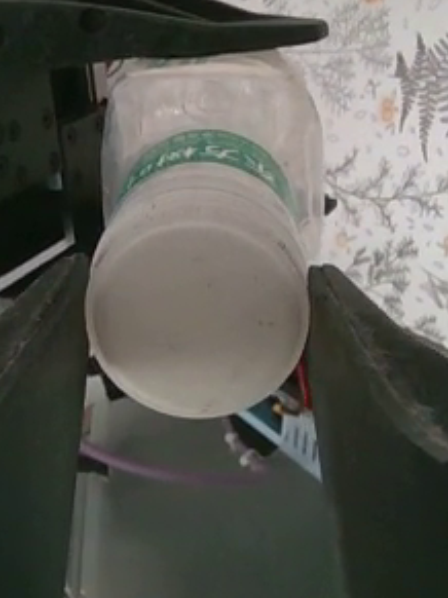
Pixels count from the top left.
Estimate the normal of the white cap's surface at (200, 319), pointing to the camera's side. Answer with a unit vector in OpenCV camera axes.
[-0.04, 0.42, -0.91]
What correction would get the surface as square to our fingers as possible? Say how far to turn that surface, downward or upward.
Turn it down by 34 degrees
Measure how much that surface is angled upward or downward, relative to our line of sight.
Down by 26 degrees
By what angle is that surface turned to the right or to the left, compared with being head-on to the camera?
Left by 4 degrees
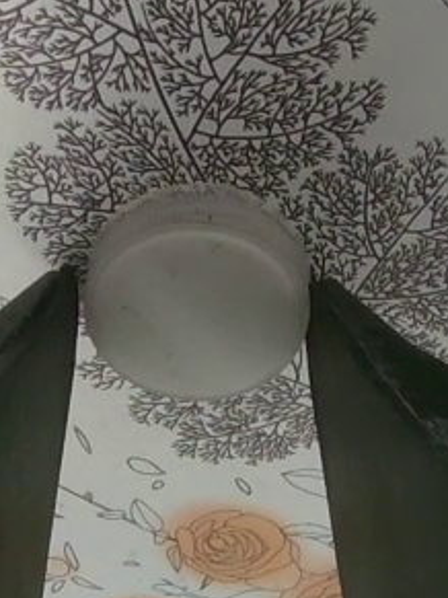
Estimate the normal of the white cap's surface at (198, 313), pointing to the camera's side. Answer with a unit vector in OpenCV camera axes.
[-0.02, 0.50, -0.86]
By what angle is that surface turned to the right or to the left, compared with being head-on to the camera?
Left by 3 degrees
